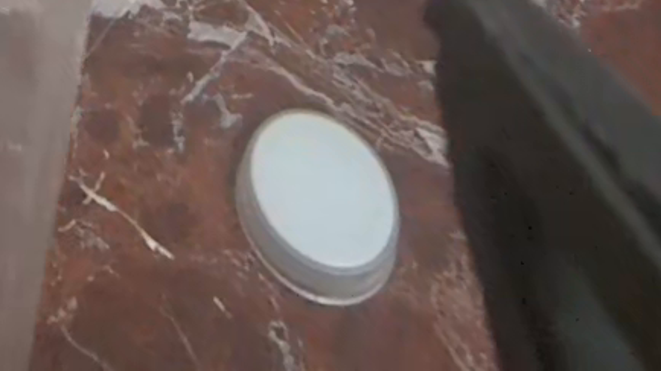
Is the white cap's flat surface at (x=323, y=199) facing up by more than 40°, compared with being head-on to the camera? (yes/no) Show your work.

Normal (right, down, forward): [0.18, -0.50, -0.85]
Result: no

